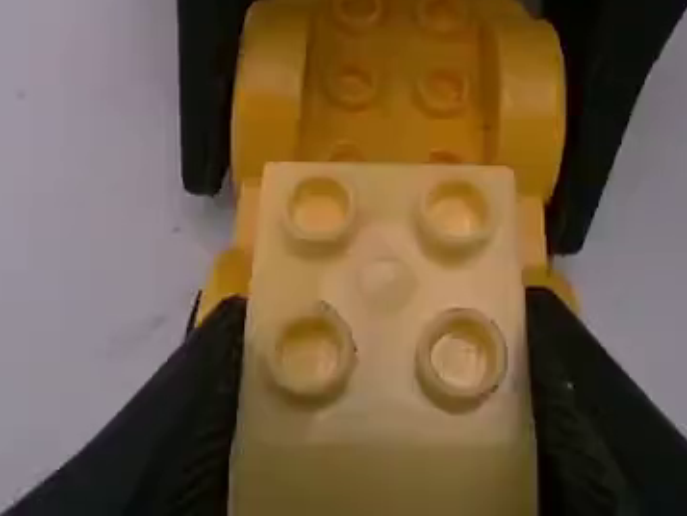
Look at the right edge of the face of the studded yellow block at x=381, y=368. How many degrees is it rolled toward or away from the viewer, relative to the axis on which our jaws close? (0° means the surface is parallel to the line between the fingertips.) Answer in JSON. {"direction": "none", "degrees": 0}
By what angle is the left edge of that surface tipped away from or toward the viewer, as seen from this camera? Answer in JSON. {"direction": "away", "degrees": 1}
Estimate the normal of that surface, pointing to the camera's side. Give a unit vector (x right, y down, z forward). x=-0.06, y=-0.24, z=-0.97
